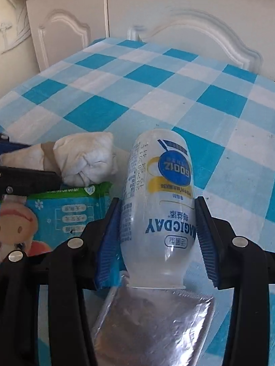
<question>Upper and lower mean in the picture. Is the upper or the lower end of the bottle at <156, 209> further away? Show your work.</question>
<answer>Ends: upper <161, 129>; lower <152, 288>
Axis, lower to upper (right, down, forward): (0.10, -0.89, 0.44)
Result: Upper.</answer>
